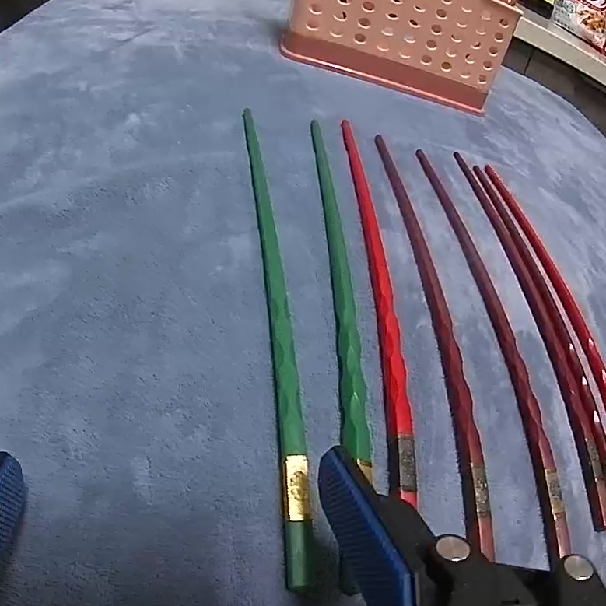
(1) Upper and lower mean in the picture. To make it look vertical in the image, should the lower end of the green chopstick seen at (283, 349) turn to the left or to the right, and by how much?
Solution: Turn it 6 deg left
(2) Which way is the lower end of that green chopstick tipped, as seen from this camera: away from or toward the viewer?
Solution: Toward
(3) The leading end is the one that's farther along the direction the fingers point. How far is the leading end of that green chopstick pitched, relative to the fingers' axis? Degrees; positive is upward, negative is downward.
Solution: 38
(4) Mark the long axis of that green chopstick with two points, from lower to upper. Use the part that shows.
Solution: (300, 591) and (246, 109)
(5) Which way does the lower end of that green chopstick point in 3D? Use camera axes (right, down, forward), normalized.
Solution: x=0.13, y=0.77, z=-0.62
